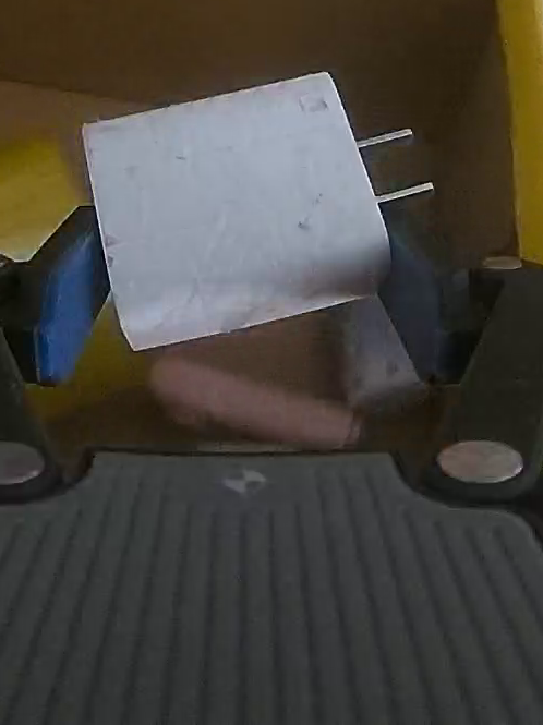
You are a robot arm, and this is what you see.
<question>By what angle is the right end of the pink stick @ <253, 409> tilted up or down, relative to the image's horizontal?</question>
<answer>14 deg down.</answer>
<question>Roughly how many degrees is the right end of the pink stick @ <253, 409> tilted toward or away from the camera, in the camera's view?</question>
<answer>3 deg toward.</answer>
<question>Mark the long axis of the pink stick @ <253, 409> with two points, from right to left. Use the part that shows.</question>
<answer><361, 434> and <145, 380></answer>
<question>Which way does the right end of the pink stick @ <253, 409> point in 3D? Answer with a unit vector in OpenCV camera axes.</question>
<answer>(0.97, 0.25, -0.05)</answer>
